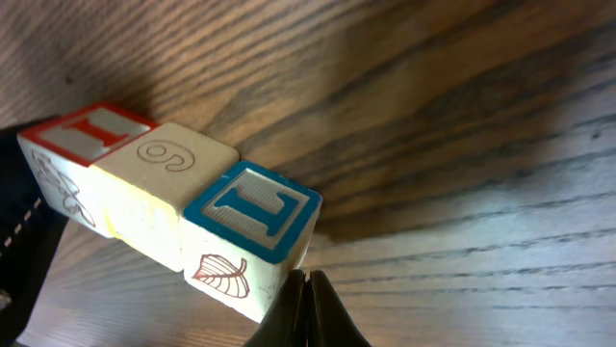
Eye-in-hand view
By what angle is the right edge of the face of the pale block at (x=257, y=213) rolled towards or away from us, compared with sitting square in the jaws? 10 degrees away.
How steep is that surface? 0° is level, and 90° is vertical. 86 degrees.
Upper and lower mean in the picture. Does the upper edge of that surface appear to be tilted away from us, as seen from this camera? Yes.
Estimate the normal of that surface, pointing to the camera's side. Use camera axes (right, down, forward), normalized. x=0.19, y=-0.72, z=-0.67
